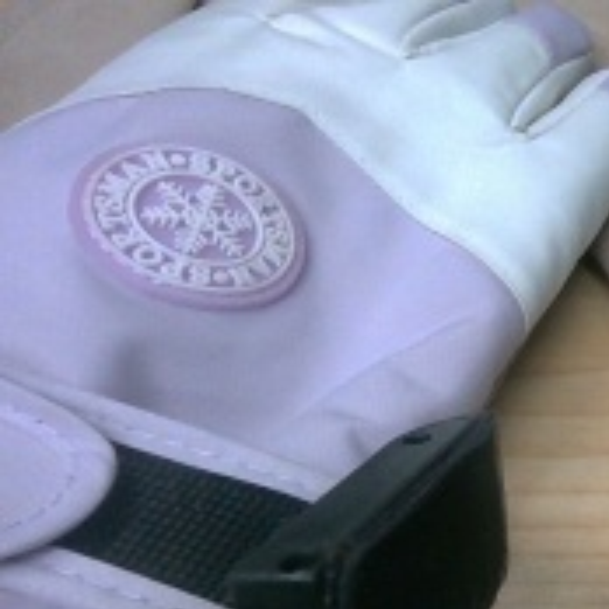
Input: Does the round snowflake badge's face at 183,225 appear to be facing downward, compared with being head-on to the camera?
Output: Nope
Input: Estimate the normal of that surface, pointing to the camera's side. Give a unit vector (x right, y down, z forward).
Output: (0.02, -0.59, -0.81)
